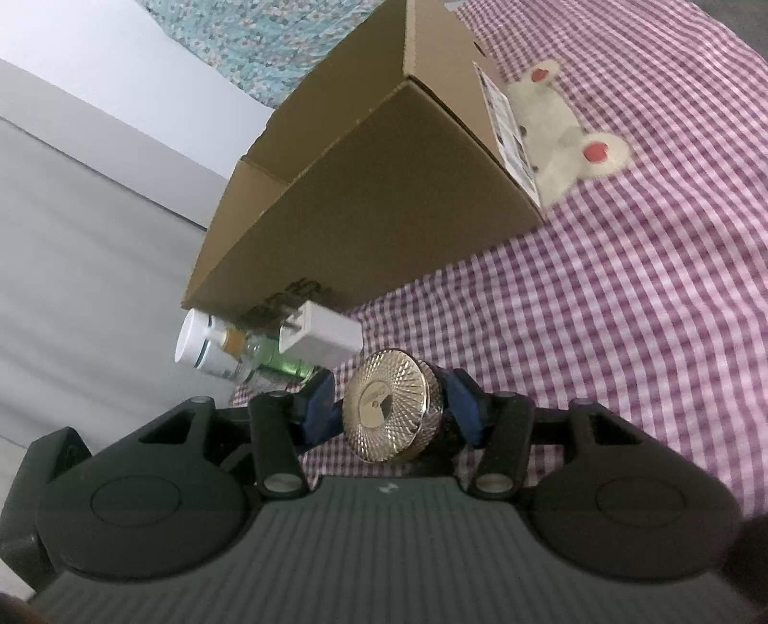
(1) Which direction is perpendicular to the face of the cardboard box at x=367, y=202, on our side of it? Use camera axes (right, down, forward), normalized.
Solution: x=-0.05, y=0.90, z=-0.42
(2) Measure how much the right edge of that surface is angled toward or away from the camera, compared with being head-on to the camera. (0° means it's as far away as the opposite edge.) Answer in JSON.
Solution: {"direction": "toward", "degrees": 6}
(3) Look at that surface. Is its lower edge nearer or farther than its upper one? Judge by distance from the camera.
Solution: Farther
